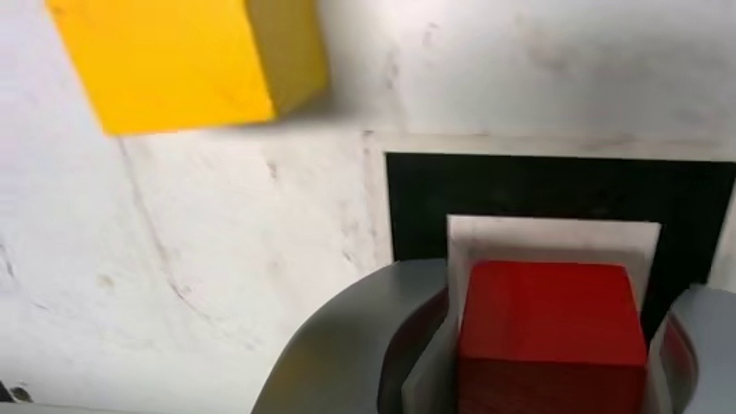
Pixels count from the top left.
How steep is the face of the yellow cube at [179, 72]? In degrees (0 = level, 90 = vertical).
5°
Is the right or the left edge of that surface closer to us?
right
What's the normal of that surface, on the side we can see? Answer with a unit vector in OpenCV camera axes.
x=-0.20, y=0.30, z=-0.93
